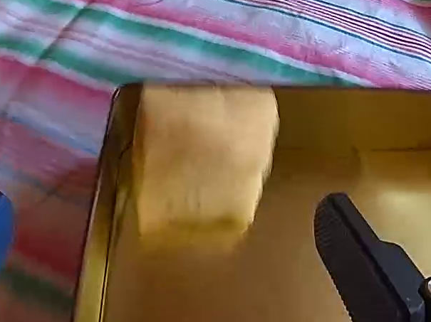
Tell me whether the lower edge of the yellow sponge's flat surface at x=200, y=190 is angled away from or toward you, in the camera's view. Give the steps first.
Normal (right, down, forward): (0.12, 0.73, -0.68)
Result: Away.
